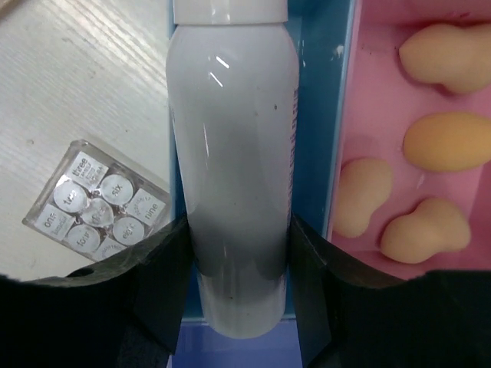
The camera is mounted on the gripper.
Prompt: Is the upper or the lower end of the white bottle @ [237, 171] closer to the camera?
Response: the upper end

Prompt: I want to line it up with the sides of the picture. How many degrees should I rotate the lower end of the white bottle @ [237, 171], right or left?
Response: turn it left by 1 deg

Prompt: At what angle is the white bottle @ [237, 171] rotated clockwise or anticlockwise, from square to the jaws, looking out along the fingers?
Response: 0 deg

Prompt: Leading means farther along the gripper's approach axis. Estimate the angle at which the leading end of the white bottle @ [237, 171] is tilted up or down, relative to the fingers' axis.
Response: up by 68 deg

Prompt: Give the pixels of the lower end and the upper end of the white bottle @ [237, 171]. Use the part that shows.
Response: [241, 337] and [232, 0]

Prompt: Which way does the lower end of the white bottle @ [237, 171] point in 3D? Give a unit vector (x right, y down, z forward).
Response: x=0.01, y=0.88, z=0.47

